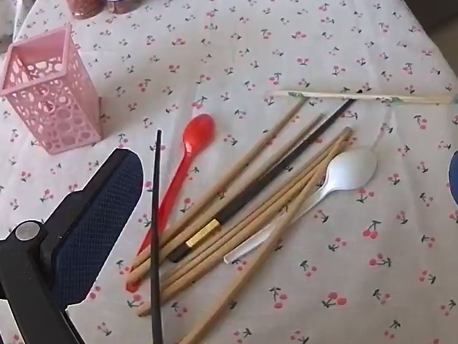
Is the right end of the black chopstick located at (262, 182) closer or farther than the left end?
Farther.
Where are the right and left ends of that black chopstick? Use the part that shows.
(353, 98) and (168, 260)
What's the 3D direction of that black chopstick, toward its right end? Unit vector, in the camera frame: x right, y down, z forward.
x=0.74, y=-0.62, z=0.25
